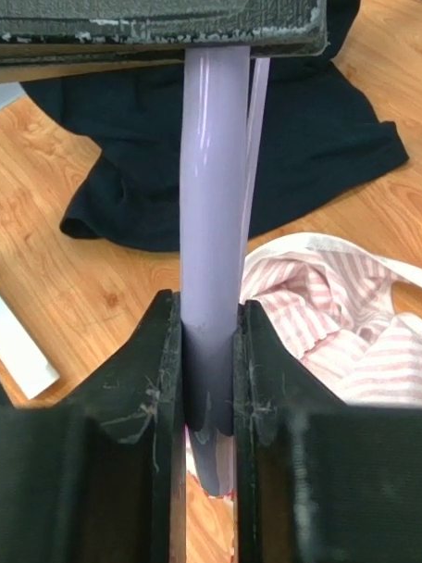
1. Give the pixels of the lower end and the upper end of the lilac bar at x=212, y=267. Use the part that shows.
x=206, y=494 and x=217, y=47
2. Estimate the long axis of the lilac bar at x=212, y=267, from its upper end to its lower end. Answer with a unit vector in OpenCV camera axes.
x=-0.02, y=0.89, z=0.45
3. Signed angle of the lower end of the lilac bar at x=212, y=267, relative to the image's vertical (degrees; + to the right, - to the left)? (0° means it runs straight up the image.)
-2
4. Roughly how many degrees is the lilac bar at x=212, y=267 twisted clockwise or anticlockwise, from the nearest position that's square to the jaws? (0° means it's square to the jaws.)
Clockwise by 3 degrees.
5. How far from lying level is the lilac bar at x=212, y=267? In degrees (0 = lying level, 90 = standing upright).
57 degrees.
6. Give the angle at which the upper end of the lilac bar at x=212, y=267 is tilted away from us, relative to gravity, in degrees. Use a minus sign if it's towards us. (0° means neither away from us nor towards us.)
25
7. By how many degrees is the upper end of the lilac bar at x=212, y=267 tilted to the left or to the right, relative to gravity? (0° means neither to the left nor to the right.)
Right by 24 degrees.
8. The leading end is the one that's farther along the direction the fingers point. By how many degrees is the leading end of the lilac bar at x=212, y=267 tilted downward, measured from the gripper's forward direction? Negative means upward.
-63
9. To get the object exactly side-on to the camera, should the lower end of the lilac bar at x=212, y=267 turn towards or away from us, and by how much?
Turn it towards us by 30 degrees.
